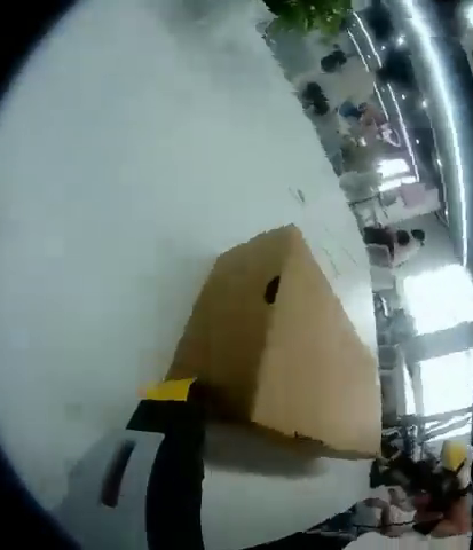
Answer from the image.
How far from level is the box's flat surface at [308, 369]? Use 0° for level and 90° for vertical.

2 deg

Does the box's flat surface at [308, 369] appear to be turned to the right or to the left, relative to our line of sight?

right

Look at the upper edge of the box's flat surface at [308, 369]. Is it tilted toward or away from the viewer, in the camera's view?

away

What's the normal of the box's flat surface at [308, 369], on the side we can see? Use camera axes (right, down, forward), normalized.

x=0.75, y=-0.23, z=-0.62

